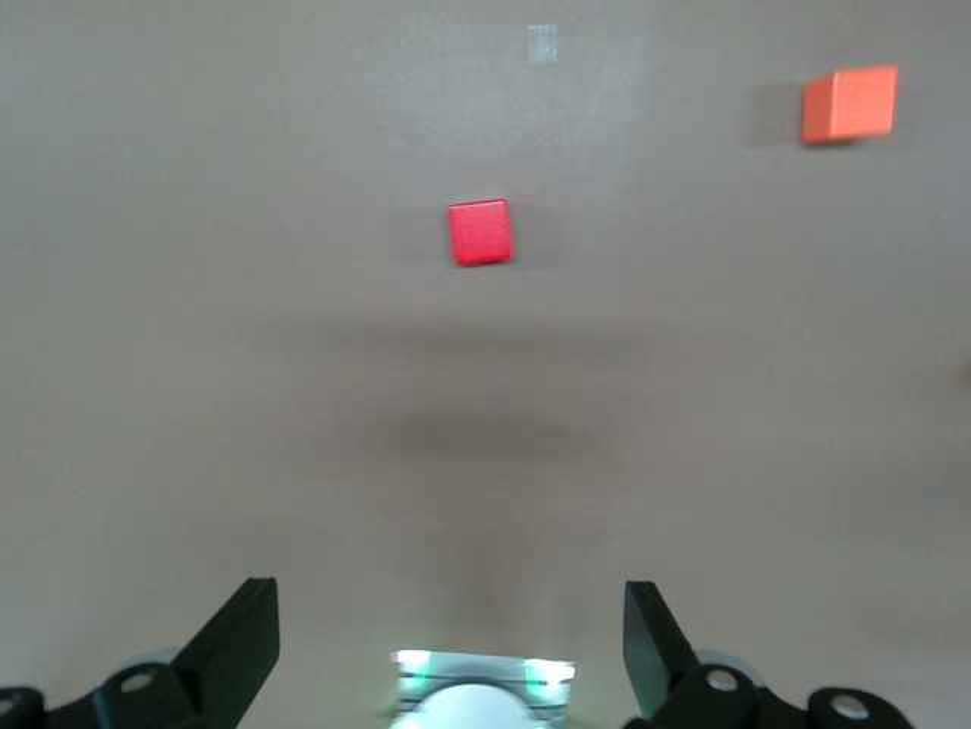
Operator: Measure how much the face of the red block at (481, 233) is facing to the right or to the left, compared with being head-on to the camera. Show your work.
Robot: Normal (right, down, forward): [-0.06, 0.28, -0.96]
Result: 4° to the left
